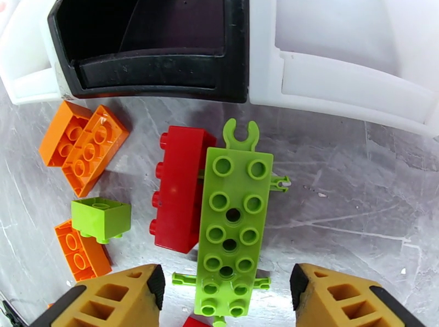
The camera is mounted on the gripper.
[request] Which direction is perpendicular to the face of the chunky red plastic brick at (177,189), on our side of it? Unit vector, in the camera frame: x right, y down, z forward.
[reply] (-0.16, -0.02, -0.99)
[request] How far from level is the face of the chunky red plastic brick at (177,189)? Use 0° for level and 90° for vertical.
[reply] 2°
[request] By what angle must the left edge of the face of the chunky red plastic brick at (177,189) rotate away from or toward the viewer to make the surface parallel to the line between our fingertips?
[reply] Turn it toward the viewer by 7°
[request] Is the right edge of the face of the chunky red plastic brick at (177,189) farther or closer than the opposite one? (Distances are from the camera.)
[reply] Closer
